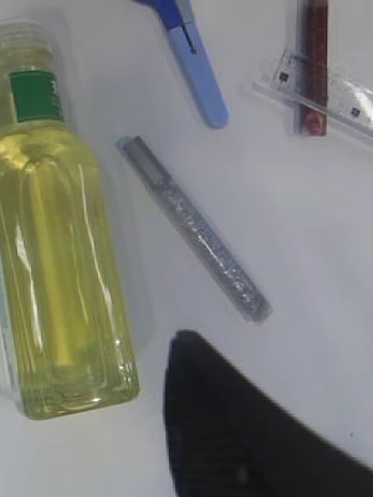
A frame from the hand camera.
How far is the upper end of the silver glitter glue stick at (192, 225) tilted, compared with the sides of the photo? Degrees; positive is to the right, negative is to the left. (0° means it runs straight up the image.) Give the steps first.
Ends: upper (126, 136); lower (264, 320)
Result: -37
